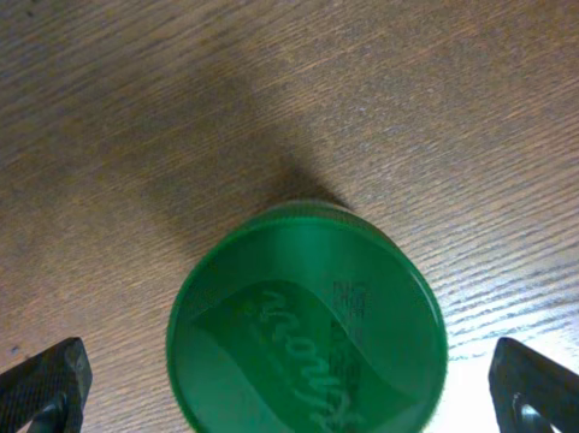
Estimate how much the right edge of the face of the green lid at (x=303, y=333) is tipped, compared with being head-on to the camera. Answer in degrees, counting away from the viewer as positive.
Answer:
-2
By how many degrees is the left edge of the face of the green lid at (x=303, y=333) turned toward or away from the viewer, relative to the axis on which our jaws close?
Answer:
away from the viewer by 3 degrees
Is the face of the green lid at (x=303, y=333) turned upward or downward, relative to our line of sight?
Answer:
downward
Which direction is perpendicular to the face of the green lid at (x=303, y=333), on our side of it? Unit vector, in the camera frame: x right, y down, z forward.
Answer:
x=-0.06, y=0.10, z=-0.99
